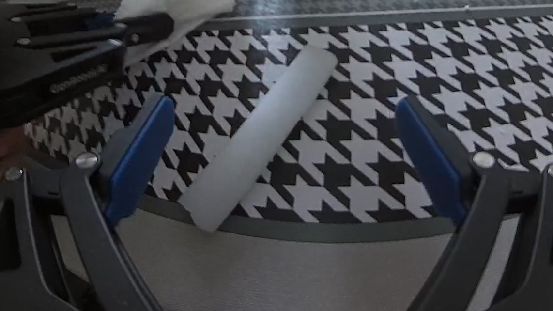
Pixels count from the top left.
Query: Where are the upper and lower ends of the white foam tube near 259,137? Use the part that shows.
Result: 326,49 and 190,220
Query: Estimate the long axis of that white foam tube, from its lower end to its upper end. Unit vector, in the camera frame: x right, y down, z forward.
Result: [0.58, -0.80, 0.19]
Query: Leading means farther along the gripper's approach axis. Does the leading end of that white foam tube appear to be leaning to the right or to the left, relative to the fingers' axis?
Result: To the right
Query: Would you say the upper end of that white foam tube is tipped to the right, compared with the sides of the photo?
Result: Yep
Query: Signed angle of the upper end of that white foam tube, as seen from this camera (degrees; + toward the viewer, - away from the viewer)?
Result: -13
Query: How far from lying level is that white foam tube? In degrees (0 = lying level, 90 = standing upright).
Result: 1 deg
